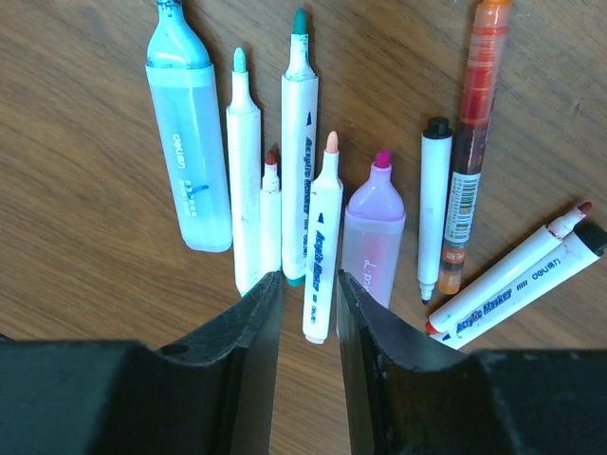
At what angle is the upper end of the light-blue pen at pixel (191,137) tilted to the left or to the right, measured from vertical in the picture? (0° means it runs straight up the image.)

9° to the left

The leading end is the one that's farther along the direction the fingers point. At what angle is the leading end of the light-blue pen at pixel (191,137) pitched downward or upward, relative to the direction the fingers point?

74° upward

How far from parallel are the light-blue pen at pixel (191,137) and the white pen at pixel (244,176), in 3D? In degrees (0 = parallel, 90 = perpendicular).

3°

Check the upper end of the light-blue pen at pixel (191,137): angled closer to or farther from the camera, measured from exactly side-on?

closer to the camera

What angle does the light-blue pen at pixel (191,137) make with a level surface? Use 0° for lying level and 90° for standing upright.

2°

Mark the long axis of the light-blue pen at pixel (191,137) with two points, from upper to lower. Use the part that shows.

(169,0) and (210,252)

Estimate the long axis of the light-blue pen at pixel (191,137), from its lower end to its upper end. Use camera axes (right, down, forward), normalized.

x=0.01, y=-0.84, z=-0.55

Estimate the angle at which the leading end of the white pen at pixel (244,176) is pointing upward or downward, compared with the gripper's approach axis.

72° upward

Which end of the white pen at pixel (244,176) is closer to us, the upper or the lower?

the upper end

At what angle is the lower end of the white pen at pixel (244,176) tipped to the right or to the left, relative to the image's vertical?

2° to the right

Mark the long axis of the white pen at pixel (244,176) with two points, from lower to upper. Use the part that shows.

(249,294) and (240,47)

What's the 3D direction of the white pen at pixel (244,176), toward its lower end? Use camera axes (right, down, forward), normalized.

x=-0.05, y=0.85, z=0.52

